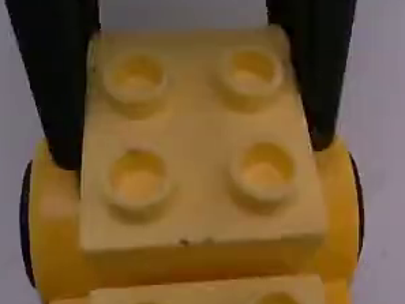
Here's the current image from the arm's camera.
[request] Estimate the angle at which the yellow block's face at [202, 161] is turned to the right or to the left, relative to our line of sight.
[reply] 0 deg.
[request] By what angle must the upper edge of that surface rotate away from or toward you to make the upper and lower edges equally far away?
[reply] Turn it 29 deg toward me.
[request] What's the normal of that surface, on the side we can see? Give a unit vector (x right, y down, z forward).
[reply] x=0.00, y=-0.50, z=-0.86
